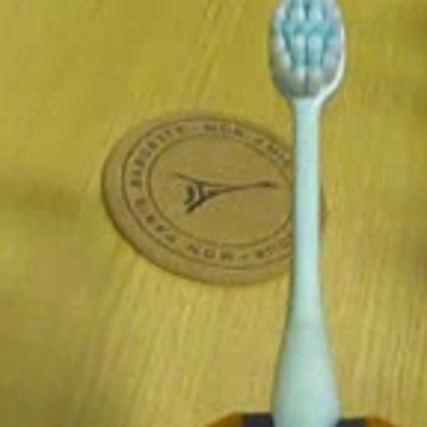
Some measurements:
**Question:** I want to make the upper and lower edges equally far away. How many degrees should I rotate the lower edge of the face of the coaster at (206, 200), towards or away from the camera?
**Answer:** Turn it 37 degrees away from the camera

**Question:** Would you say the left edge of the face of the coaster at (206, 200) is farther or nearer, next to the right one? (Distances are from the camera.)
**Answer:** Nearer

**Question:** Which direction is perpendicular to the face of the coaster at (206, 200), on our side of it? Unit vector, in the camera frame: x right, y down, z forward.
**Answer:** (0.23, -0.57, -0.79)

